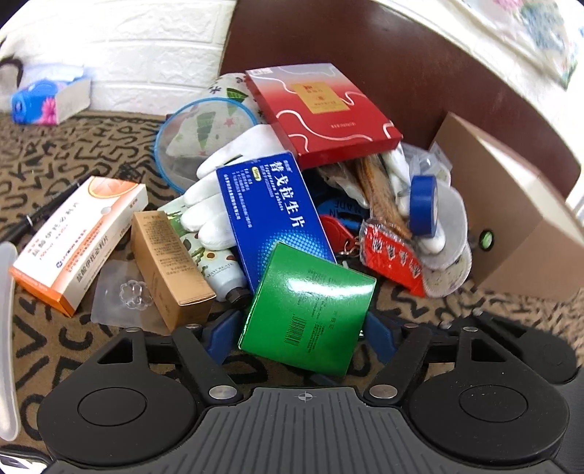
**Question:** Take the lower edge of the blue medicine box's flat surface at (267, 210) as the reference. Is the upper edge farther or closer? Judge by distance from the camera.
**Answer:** farther

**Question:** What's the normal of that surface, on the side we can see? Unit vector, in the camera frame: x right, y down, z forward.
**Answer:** x=0.16, y=-0.32, z=-0.93

